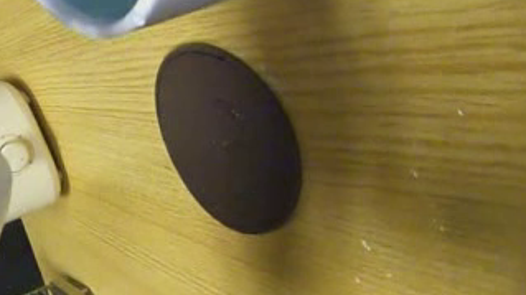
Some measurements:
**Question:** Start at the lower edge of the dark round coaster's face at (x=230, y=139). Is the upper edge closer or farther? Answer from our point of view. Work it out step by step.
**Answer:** Normal (right, down, forward): (-0.65, 0.39, -0.66)
Result: closer

